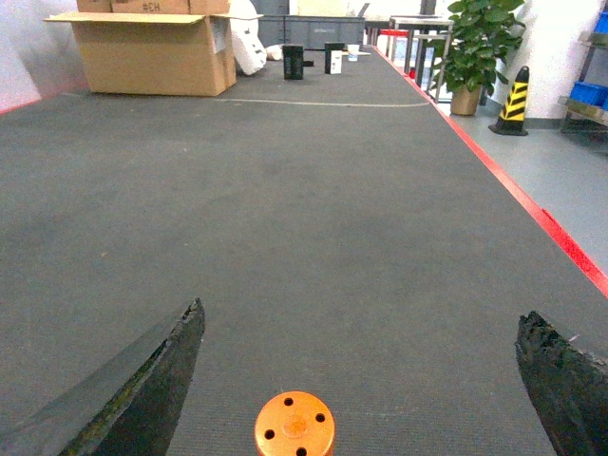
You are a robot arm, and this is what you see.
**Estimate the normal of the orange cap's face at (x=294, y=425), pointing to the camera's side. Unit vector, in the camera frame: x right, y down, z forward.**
x=0.01, y=-0.85, z=-0.52

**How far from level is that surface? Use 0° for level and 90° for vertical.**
1°.

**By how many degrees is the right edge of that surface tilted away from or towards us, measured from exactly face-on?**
0°.

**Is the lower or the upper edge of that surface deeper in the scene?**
Upper.

